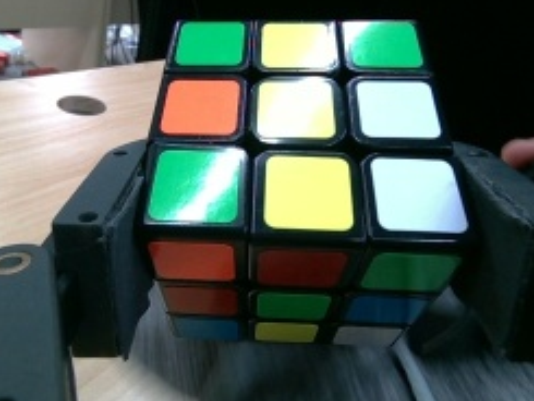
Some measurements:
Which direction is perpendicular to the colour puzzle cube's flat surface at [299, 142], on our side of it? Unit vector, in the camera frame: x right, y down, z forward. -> [0.03, -0.48, -0.88]
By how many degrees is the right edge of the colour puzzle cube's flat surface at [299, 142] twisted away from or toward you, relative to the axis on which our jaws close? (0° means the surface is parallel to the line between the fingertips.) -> Toward me by 1°
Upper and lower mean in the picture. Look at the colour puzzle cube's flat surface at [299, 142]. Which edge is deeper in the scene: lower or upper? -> The upper edge
